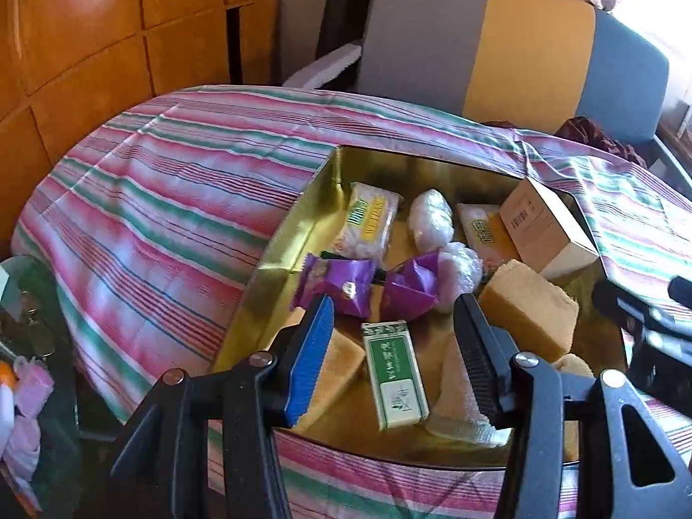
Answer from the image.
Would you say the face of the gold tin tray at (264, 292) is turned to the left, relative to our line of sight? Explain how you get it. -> Normal (right, down, forward): x=0.97, y=0.17, z=-0.19
Result: No
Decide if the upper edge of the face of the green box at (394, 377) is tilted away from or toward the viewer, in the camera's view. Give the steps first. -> Normal (right, down, forward): x=-0.07, y=-0.64, z=-0.77
Result: Away
